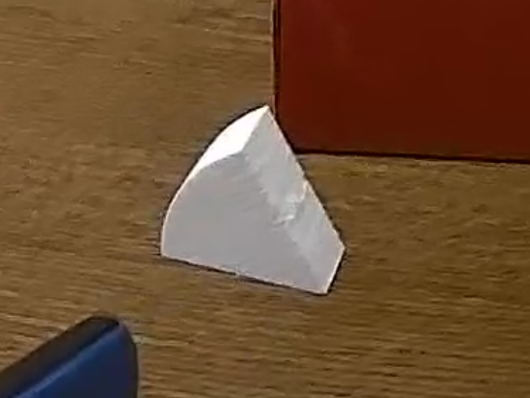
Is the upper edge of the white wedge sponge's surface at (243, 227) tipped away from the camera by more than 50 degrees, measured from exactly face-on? No
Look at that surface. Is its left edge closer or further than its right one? Further
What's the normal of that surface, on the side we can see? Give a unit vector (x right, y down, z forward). (-0.30, 0.54, -0.79)
